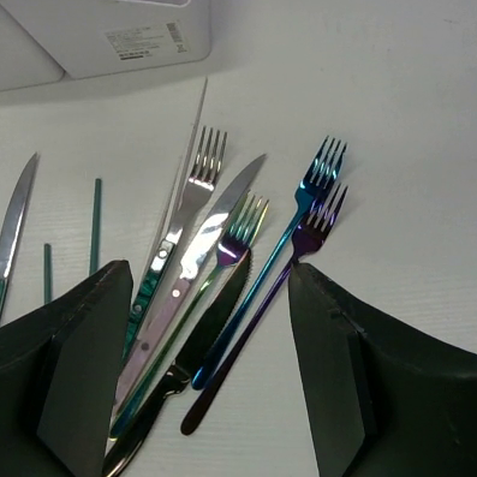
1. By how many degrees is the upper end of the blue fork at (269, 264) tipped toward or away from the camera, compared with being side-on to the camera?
7 degrees away
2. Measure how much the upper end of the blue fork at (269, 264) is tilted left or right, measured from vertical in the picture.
30 degrees right
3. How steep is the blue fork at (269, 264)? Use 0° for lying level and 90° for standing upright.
1 degree
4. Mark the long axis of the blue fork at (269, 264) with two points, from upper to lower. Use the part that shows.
(340, 140) and (195, 389)
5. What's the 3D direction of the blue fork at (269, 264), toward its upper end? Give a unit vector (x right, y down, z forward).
[0.51, -0.85, 0.12]
